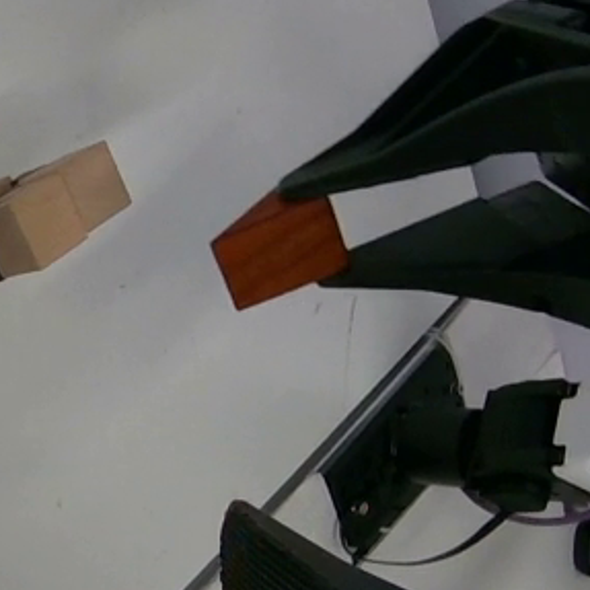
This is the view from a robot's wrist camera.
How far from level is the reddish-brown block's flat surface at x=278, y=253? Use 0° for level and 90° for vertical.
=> 50°
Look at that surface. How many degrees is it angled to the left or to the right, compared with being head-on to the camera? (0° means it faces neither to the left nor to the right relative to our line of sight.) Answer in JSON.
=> {"direction": "right", "degrees": 8}
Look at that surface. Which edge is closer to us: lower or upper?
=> the upper edge
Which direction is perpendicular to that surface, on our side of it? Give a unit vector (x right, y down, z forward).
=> (0.15, 0.33, -0.93)
